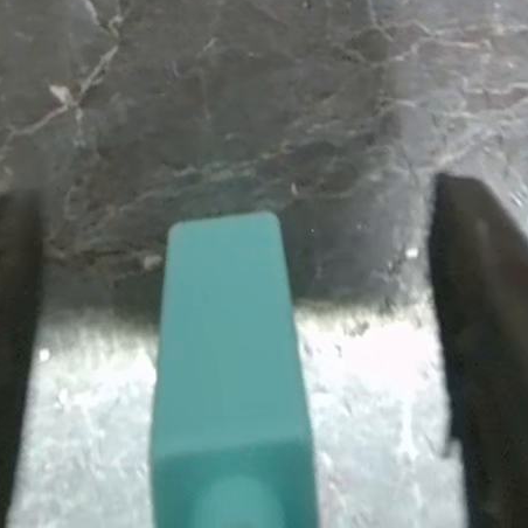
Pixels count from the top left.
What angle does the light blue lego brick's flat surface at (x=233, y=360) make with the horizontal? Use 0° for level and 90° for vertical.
88°
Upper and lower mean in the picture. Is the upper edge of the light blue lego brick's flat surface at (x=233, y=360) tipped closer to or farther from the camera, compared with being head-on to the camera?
farther from the camera
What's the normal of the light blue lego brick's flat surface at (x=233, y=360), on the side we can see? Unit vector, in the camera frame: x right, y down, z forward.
x=-0.07, y=-0.89, z=-0.46
